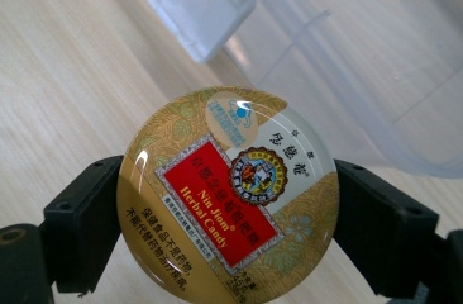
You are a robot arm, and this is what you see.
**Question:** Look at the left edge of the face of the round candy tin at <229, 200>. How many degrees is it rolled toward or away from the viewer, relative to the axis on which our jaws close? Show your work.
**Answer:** Normal (right, down, forward): x=0.14, y=0.00, z=-0.99
Line between the fingertips: x=0.99, y=0.01, z=0.14
Result: 0°

